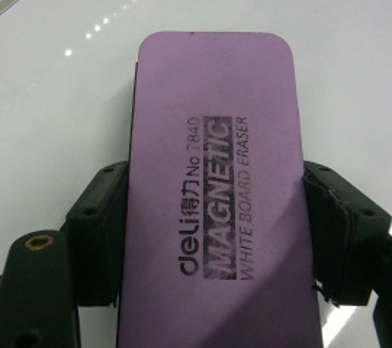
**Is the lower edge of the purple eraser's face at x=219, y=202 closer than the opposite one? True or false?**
true

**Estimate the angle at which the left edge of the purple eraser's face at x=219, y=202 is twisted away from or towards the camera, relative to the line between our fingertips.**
towards by 1 degree

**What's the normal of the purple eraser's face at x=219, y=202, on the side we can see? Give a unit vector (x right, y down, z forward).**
x=0.05, y=-0.30, z=-0.95

